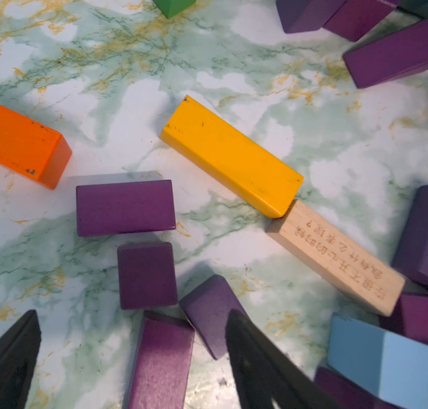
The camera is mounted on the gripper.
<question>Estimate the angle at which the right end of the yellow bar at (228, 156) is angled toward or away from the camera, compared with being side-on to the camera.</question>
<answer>11° away</answer>
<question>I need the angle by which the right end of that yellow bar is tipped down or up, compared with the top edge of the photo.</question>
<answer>36° down</answer>
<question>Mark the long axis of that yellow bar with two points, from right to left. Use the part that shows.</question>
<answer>(294, 203) and (172, 115)</answer>
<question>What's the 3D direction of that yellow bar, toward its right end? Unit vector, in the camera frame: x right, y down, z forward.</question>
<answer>[0.78, 0.58, 0.23]</answer>
